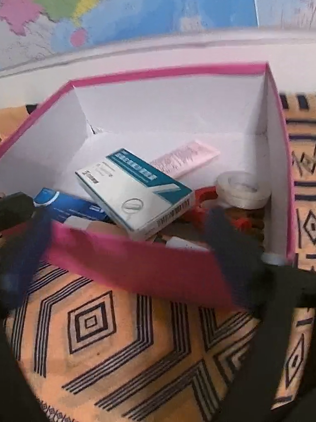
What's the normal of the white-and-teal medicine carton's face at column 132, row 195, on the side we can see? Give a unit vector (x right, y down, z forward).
x=-0.14, y=-0.67, z=-0.73
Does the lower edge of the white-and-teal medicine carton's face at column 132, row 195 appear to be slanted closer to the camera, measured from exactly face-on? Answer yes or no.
Yes
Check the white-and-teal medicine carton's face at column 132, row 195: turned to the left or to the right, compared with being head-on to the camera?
To the left
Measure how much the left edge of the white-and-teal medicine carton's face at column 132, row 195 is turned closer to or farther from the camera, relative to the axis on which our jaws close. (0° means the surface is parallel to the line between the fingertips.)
Farther from the camera by 12°
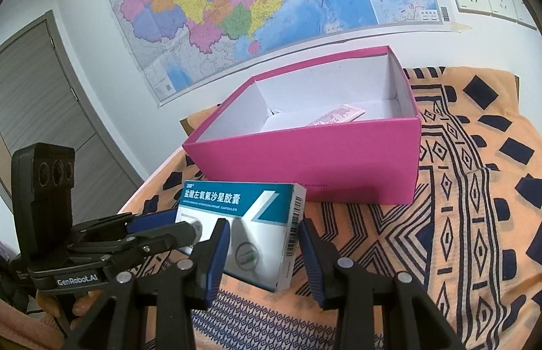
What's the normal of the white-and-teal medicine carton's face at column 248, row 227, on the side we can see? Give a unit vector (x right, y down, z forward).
x=-0.53, y=-0.32, z=-0.79
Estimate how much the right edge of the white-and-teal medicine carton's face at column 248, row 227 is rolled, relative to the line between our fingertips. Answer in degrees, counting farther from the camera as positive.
-34
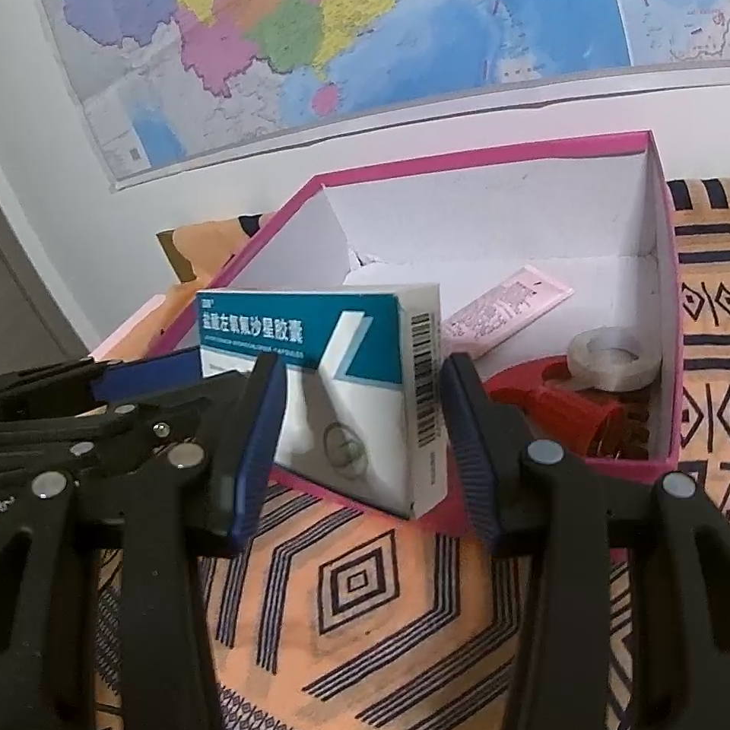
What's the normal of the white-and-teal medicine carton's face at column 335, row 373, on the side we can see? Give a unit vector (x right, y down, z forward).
x=-0.65, y=0.00, z=-0.76
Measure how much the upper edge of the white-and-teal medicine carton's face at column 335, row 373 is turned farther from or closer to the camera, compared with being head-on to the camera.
Closer to the camera by 1°
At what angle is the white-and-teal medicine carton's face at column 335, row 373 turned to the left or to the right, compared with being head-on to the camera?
To the left by 44°
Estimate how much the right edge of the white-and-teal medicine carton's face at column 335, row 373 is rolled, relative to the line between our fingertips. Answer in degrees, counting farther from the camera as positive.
-42
